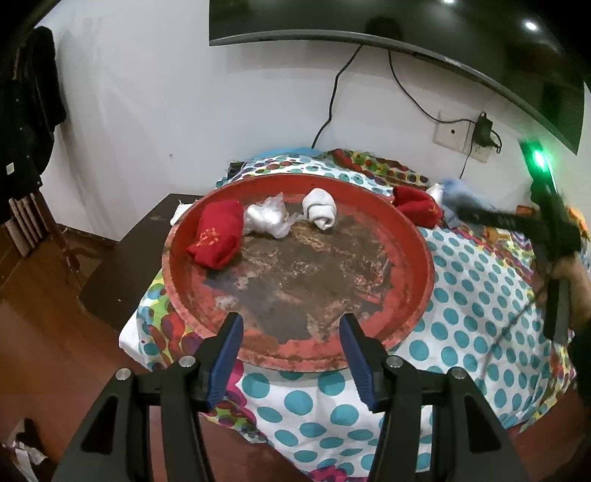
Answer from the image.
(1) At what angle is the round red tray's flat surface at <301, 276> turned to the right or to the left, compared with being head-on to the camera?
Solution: To the right by 5 deg.
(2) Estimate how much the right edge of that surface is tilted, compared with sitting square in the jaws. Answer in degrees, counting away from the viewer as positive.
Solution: 1
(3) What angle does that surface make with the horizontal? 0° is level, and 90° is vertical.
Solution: 0 deg.
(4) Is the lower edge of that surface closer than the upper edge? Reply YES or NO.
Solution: YES
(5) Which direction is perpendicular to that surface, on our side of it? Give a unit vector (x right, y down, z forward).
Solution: (0.05, -0.76, -0.65)
